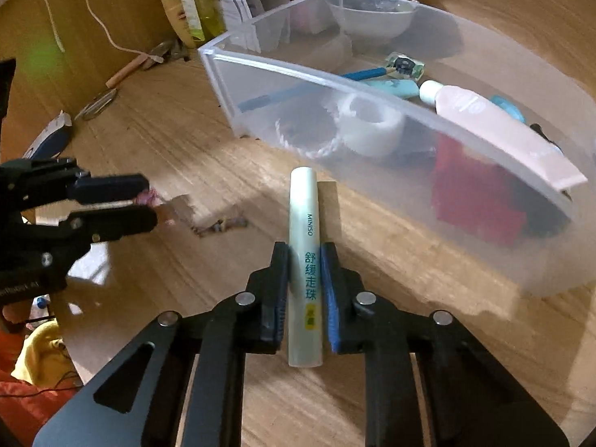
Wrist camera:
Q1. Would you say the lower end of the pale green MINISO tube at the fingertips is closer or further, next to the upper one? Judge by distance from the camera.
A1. Closer.

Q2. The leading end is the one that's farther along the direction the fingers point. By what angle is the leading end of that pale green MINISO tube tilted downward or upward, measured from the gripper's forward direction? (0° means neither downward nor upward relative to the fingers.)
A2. Up by 43 degrees.

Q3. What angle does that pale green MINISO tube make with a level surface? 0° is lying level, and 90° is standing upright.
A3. 0 degrees.

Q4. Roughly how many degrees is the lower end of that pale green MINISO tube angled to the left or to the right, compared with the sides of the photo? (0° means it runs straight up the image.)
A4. 0 degrees.

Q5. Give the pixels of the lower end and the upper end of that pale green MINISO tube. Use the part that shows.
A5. [304, 367] and [305, 166]

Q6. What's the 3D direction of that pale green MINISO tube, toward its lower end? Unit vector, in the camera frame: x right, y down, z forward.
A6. (-0.01, 0.91, -0.41)

